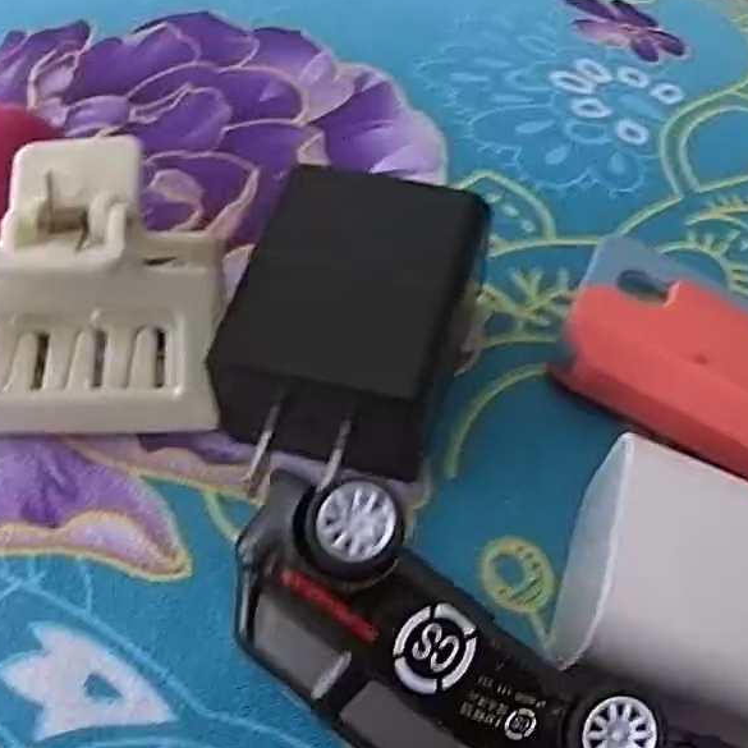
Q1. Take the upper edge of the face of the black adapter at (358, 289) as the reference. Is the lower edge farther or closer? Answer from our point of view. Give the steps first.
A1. Normal (right, down, forward): (-0.01, -0.56, -0.83)
Result: closer

